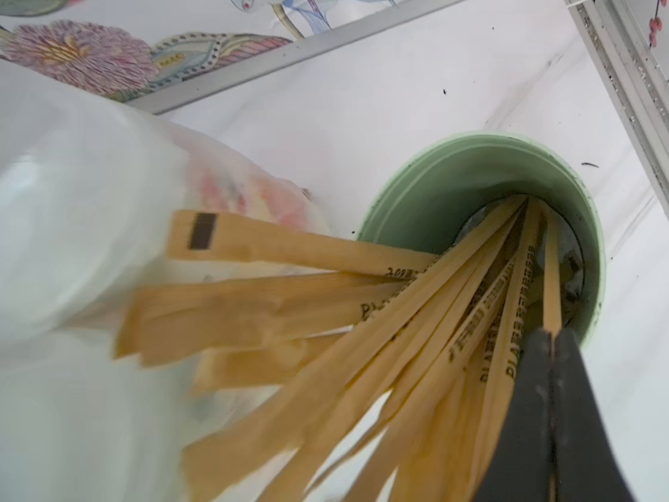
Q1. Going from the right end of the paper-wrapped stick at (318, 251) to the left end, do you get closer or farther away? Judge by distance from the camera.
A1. Closer.

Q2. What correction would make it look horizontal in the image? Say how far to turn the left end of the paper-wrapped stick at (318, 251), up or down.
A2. Turn it down by 9°.

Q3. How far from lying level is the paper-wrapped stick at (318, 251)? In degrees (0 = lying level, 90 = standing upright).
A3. 60°.

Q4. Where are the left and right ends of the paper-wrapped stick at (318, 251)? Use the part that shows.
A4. (169, 226) and (434, 269)

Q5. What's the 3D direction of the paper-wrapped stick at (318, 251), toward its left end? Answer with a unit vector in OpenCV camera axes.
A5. [-0.83, -0.19, -0.52]

